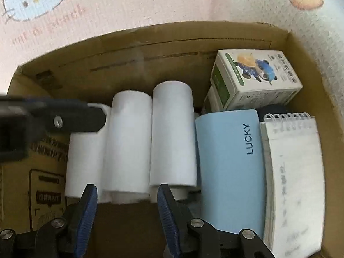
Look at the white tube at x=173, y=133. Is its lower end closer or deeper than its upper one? Closer.
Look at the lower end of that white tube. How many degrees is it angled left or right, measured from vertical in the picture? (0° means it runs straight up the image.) Left by 2 deg.
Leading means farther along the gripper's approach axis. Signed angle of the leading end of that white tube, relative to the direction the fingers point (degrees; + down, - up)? -56
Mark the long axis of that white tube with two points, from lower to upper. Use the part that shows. x=170, y=186 and x=173, y=80
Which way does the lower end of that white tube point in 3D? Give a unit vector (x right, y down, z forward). [-0.03, 0.91, -0.41]
